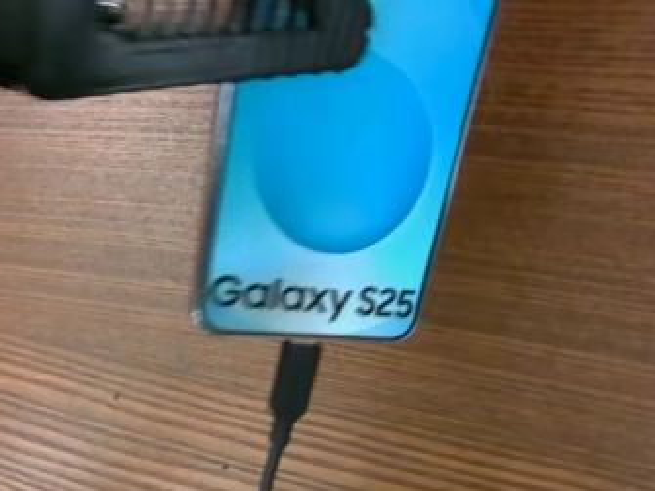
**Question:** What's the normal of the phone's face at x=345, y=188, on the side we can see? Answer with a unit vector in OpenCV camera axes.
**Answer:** (0.35, 0.18, -0.92)

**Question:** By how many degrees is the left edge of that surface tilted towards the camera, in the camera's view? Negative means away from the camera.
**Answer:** 22

